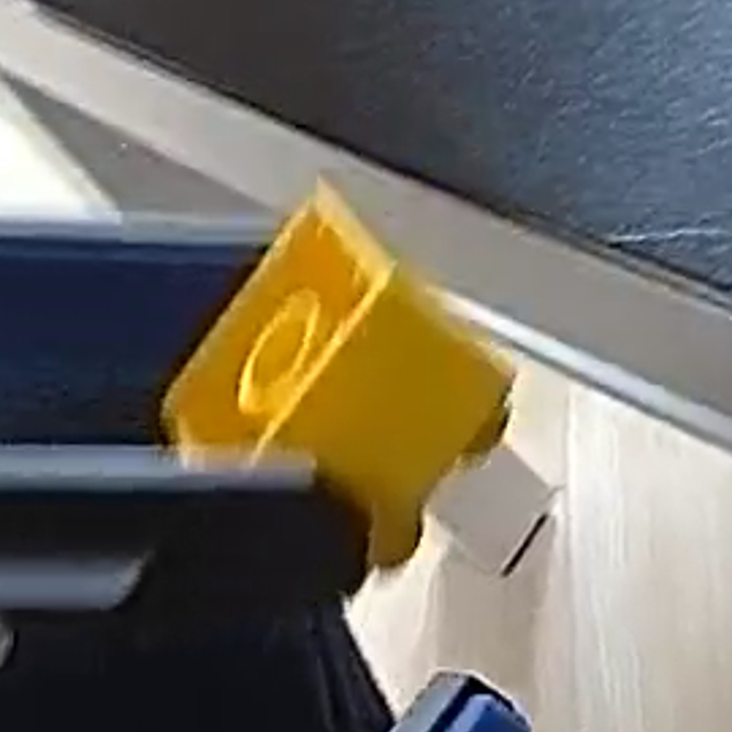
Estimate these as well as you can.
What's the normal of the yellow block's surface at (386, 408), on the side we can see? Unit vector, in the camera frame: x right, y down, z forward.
x=0.21, y=0.30, z=-0.93
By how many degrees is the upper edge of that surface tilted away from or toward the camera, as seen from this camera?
toward by 19°
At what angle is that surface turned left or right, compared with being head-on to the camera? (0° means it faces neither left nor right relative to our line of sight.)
right by 14°
